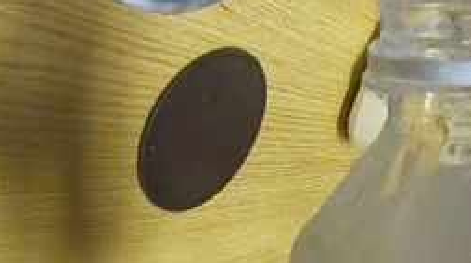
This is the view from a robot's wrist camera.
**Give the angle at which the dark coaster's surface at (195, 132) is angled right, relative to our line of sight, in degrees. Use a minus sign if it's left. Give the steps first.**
Normal (right, down, forward): [0.76, 0.30, -0.58]
Result: 49

